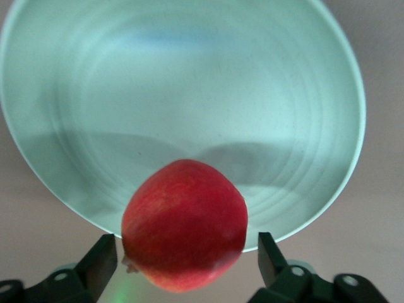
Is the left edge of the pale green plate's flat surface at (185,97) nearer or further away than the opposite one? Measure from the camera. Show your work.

Normal (right, down, forward): (-0.11, 0.56, -0.82)
Result: further away

